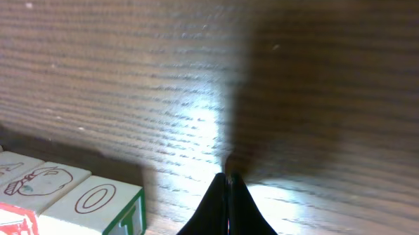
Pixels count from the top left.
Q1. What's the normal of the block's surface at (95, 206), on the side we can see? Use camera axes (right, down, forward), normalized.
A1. (0.06, -0.92, -0.39)

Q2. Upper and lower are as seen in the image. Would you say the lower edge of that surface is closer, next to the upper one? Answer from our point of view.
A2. Yes.

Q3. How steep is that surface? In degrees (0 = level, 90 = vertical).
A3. 88°.

